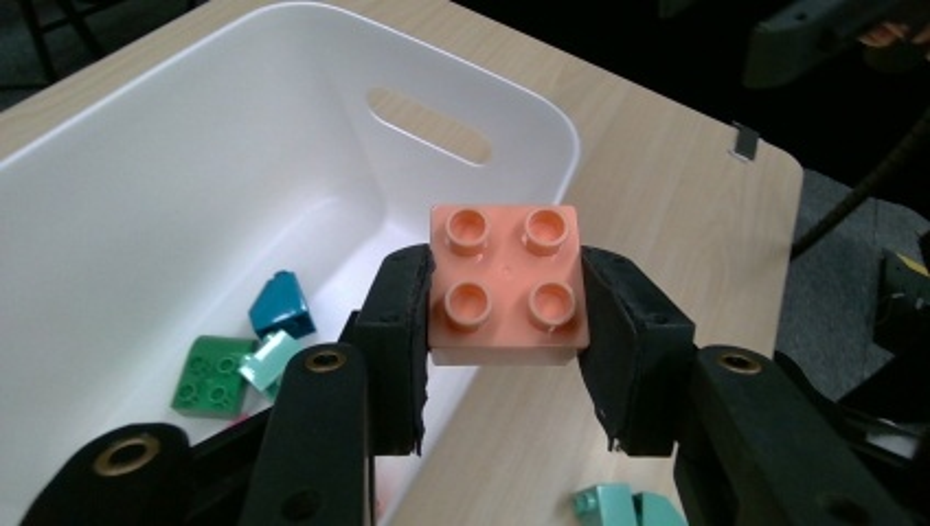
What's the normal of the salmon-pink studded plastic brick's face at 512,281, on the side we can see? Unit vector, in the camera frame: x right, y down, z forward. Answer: (0.00, -0.42, -0.91)
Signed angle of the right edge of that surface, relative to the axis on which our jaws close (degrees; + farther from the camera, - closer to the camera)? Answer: 0
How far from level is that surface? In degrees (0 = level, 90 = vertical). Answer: 11°.
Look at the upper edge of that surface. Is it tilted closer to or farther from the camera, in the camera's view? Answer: Farther.
